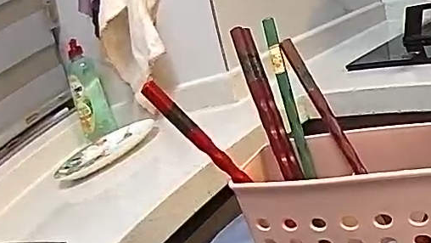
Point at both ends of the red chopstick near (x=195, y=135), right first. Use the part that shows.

(x=248, y=185) and (x=145, y=84)

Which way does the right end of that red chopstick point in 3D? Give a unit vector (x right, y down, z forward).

(0.69, 0.68, 0.22)

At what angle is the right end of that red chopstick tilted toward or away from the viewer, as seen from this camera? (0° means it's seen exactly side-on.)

13 degrees away from the viewer.

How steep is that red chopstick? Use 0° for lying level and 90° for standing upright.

65 degrees.

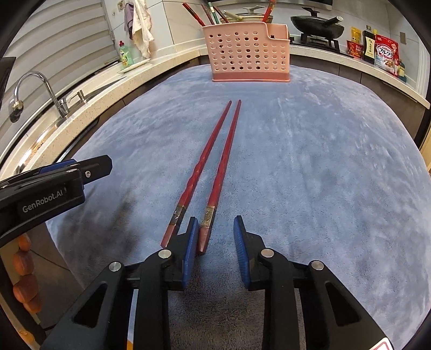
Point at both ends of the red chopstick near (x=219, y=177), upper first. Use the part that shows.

(x=240, y=99) and (x=199, y=254)

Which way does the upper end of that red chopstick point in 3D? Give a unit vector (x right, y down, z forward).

(0.22, -0.75, 0.62)

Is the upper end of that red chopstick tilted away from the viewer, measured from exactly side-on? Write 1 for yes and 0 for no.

1

